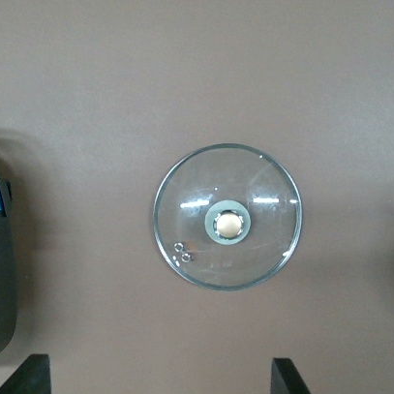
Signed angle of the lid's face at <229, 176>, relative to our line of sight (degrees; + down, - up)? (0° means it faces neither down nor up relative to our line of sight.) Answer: 0
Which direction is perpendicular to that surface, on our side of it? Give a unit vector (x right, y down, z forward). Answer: x=0.00, y=0.05, z=-1.00
